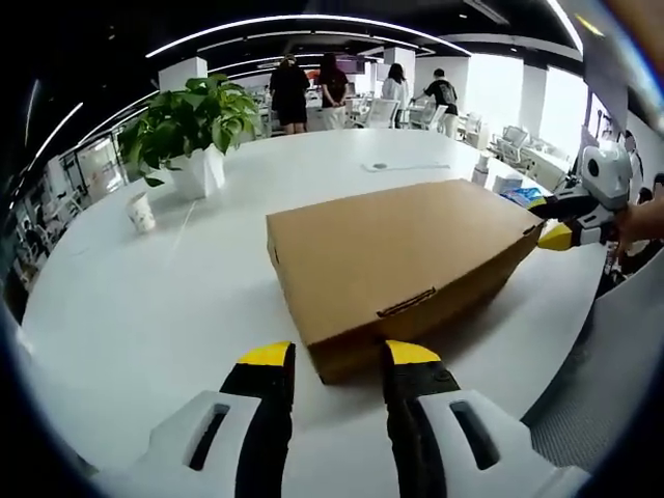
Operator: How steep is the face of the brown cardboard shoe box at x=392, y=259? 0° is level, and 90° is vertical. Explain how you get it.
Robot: Normal (right, down, forward): (-0.07, -0.77, -0.64)
Up: (-0.04, -0.75, -0.66)
Result: 2°.
